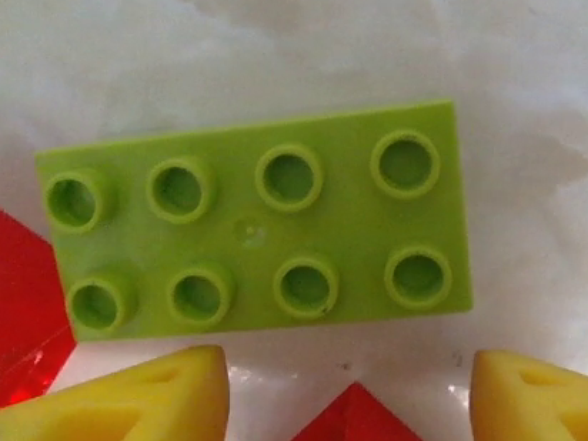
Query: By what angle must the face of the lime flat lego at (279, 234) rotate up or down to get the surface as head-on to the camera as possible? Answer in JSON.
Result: {"turn": "up", "degrees": 16}
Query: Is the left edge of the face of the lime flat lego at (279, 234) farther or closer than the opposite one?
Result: farther
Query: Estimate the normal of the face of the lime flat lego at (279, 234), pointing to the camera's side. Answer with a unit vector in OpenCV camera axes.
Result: x=-0.18, y=0.25, z=-0.95
